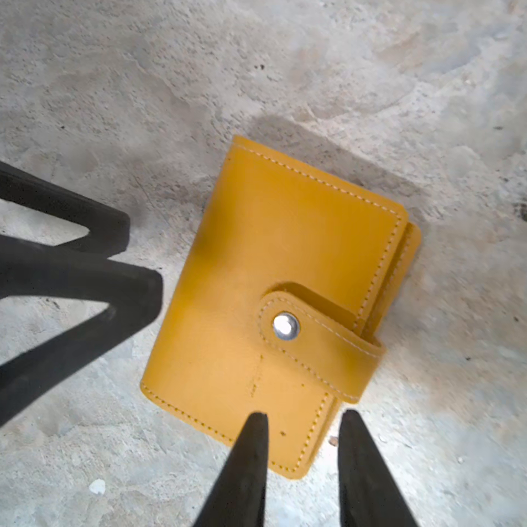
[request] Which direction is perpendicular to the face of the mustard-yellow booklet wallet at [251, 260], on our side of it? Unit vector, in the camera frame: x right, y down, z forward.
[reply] x=-0.35, y=0.12, z=-0.93
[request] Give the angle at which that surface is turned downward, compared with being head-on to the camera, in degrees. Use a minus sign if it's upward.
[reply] 7
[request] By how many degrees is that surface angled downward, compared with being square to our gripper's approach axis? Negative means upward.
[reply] -26
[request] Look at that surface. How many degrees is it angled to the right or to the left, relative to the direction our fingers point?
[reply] 16° to the left
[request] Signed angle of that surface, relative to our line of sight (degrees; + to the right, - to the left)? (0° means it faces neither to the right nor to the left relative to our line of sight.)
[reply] -22
